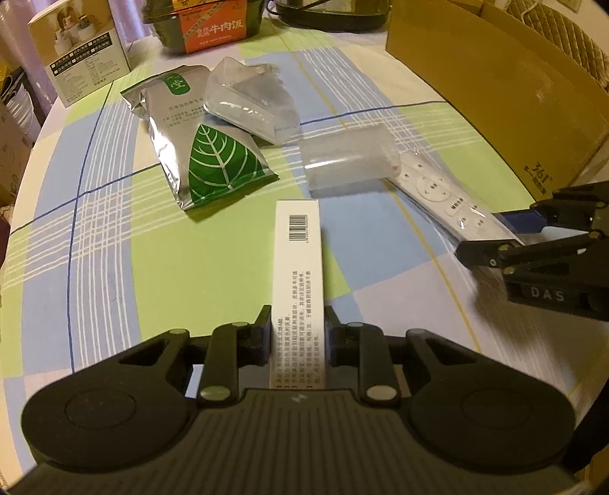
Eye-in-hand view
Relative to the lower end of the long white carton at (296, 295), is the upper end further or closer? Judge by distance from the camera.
Further.
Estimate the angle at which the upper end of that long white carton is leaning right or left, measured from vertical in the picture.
Left by 1 deg.
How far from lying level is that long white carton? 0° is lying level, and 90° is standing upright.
5 deg.
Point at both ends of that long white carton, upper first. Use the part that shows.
(295, 200) and (297, 389)
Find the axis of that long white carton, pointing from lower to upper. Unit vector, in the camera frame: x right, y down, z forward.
[-0.02, -0.86, 0.51]
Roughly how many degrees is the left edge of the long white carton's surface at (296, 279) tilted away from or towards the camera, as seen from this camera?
0 deg.
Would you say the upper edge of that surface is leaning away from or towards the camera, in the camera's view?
Away.
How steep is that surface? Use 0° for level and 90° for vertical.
5 deg.
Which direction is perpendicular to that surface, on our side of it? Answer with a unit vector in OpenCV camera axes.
[0.03, -0.52, -0.85]
